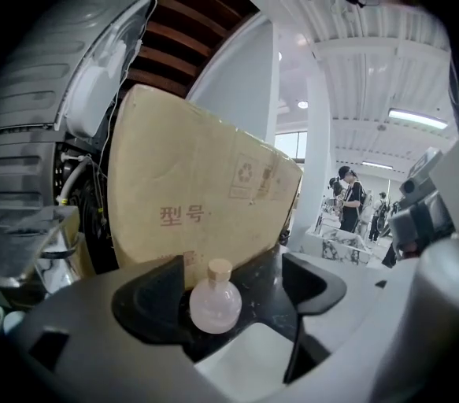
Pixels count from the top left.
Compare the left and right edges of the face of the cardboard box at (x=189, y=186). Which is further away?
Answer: Right
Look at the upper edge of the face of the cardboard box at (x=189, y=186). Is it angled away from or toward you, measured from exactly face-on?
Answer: Toward
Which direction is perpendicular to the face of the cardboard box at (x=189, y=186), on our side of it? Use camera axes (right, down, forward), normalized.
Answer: (0.61, 0.32, -0.72)
